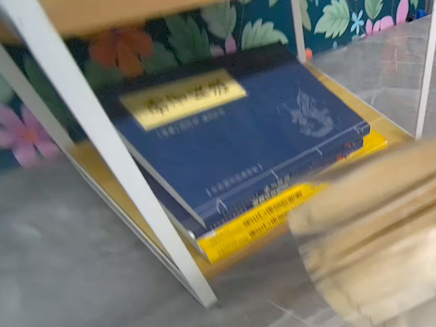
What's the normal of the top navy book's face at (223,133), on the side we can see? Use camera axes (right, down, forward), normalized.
x=-0.06, y=-0.70, z=-0.71
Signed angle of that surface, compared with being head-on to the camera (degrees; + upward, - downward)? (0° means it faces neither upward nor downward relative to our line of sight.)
48
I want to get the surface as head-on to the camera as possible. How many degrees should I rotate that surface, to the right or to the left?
turn it right by 3 deg
